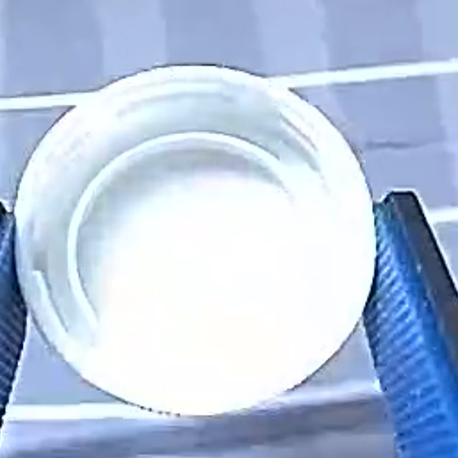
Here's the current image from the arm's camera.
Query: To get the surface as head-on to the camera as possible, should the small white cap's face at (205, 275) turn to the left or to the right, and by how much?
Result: turn it right by 10°
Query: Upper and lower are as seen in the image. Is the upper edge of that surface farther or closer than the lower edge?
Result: farther
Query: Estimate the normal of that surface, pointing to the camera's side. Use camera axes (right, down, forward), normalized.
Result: (-0.15, -0.32, -0.93)
